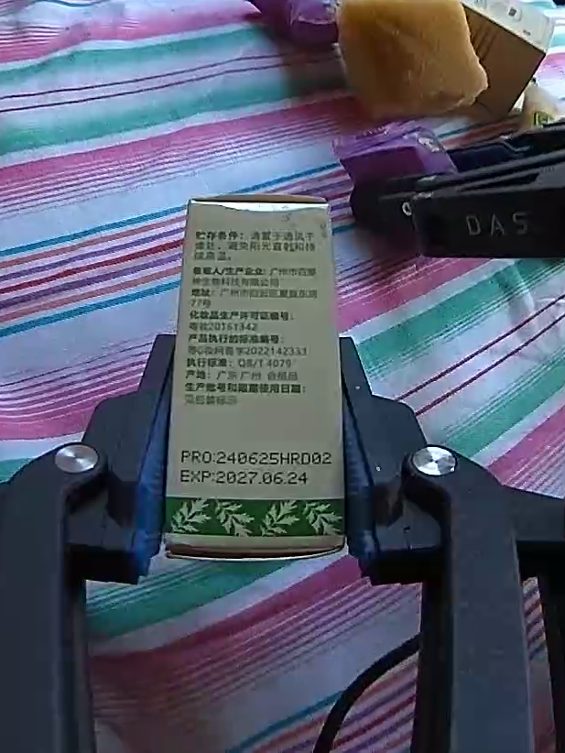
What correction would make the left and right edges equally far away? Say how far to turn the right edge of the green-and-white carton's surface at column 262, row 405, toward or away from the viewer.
Turn it 1 deg toward the viewer.

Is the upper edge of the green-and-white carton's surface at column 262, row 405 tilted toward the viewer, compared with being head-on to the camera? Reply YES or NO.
NO

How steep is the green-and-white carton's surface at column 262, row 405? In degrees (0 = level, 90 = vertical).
12 deg.

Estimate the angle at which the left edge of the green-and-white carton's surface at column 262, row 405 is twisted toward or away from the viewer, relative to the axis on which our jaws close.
1 deg away from the viewer.

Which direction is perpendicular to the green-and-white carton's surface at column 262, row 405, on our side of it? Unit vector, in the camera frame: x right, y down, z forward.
[0.04, -0.26, -0.96]

